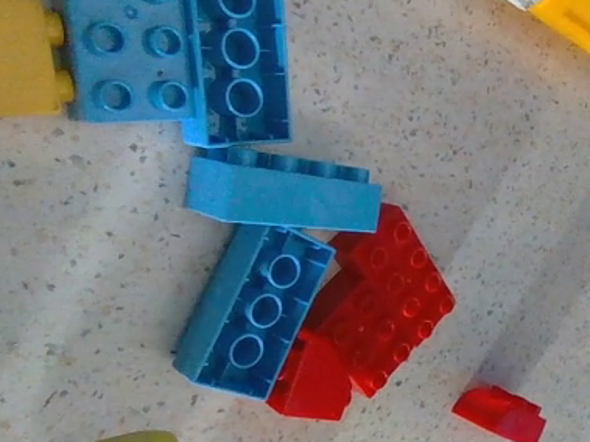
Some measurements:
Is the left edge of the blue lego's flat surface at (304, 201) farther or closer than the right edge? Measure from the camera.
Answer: closer
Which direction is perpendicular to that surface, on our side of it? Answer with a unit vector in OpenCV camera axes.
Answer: (0.50, 0.15, -0.86)
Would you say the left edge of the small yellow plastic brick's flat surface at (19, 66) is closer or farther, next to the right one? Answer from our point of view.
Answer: closer
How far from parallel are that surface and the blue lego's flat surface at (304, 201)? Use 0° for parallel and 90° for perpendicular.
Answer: 0°
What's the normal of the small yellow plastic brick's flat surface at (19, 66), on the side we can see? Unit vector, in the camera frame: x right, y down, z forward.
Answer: (0.49, 0.16, -0.85)
